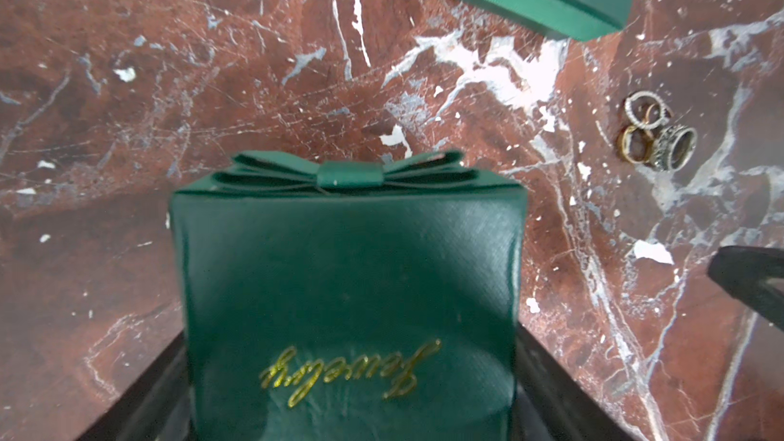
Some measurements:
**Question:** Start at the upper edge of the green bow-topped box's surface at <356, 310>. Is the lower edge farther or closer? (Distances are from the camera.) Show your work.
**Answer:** Normal (right, down, forward): (0.14, 0.31, -0.94)
Result: farther

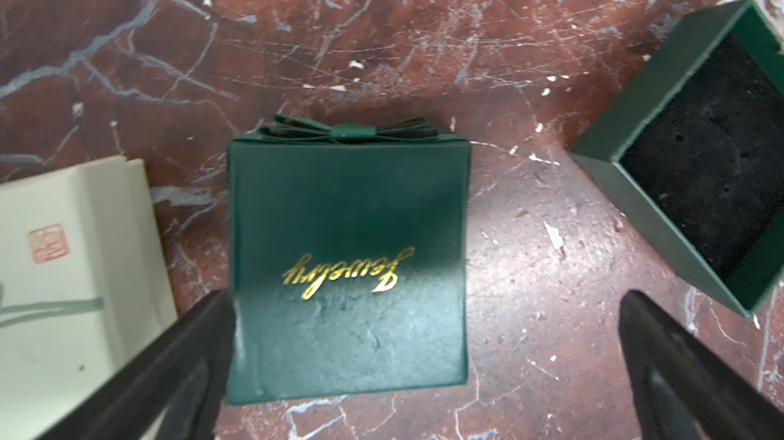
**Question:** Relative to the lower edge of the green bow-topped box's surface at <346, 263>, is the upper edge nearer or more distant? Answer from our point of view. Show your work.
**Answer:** Normal (right, down, forward): (0.05, 0.29, -0.96)
Result: nearer

